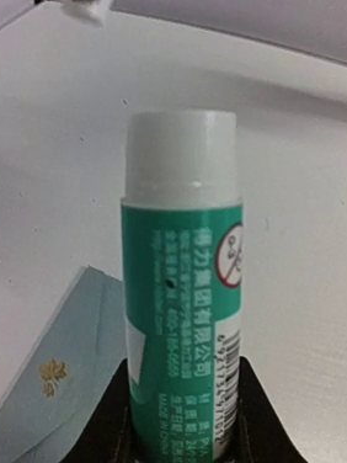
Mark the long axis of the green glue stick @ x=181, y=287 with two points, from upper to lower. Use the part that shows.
x=181, y=111 and x=183, y=462
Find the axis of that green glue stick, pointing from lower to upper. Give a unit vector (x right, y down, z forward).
x=-0.01, y=-0.99, z=-0.17
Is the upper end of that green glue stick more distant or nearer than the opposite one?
nearer
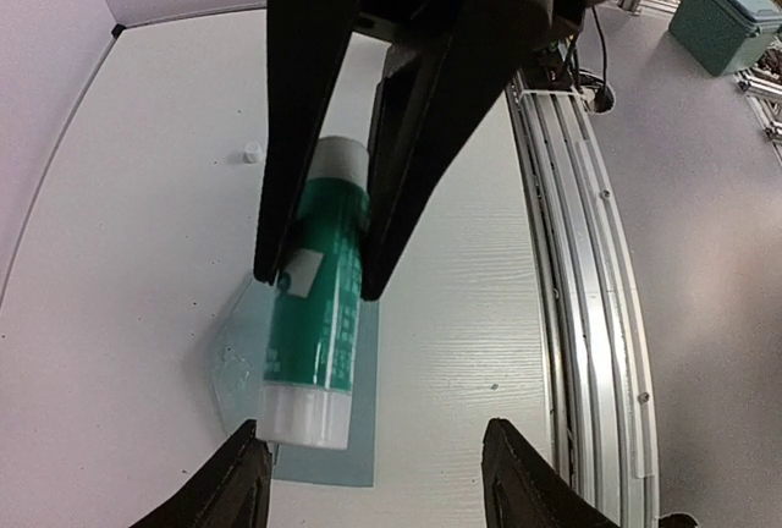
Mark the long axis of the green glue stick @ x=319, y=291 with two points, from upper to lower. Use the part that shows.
x=343, y=137 and x=300, y=445
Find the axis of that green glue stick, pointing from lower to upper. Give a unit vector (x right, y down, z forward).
x=0.06, y=-0.92, z=0.39
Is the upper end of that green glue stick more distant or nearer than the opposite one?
more distant
